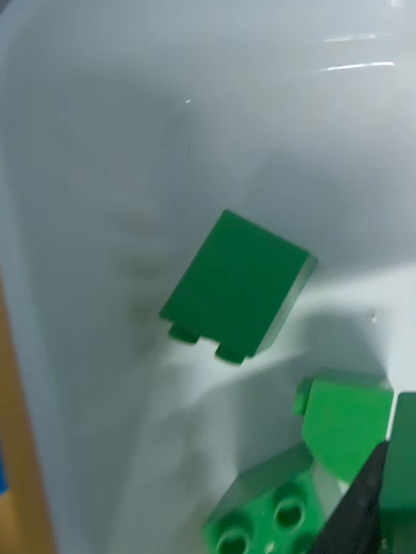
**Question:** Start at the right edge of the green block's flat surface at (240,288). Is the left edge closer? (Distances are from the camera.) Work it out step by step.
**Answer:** Normal (right, down, forward): (-0.27, -0.07, -0.96)
Result: Nope

